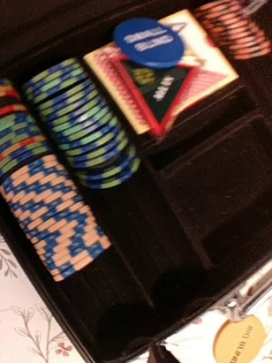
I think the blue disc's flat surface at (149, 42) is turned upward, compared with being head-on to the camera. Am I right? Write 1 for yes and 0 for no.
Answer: 1
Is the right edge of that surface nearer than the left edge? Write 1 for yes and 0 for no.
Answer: 0
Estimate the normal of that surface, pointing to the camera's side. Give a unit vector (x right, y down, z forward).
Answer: [0.24, -0.35, -0.91]
